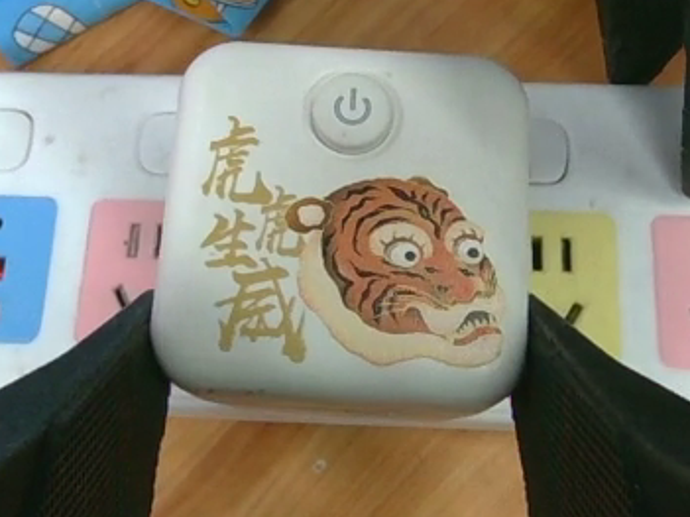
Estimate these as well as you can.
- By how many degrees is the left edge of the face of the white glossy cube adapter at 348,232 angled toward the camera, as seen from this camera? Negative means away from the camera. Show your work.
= Normal (right, down, forward): (-0.02, -0.24, -0.97)
Result: -1
